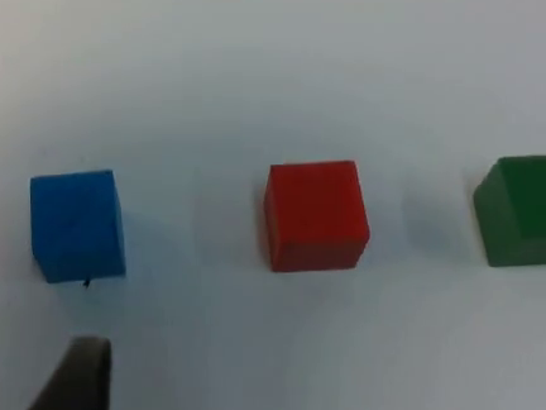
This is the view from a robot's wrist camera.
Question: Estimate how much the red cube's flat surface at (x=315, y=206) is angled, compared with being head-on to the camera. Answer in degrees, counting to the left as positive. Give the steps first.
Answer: Normal (right, down, forward): (0.07, -0.45, -0.89)
Result: -8

